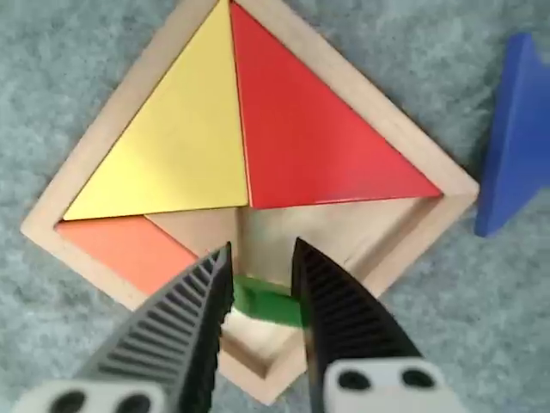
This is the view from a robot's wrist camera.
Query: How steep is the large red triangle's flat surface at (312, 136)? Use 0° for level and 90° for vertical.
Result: 1°.
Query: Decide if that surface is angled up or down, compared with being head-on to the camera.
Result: Down.
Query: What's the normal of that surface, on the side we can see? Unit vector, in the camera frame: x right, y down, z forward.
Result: x=0.06, y=0.32, z=-0.95
